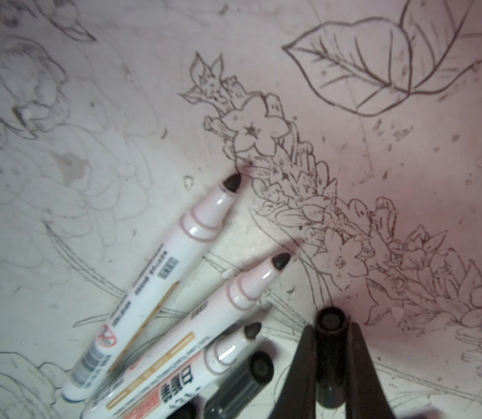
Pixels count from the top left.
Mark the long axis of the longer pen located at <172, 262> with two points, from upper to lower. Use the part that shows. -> <239, 174> and <65, 400>
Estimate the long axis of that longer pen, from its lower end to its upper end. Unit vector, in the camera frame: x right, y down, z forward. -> x=0.56, y=-0.70, z=-0.44
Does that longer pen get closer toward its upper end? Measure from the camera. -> Yes.
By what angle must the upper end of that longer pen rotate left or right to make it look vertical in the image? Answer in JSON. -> {"turn": "left", "degrees": 38}
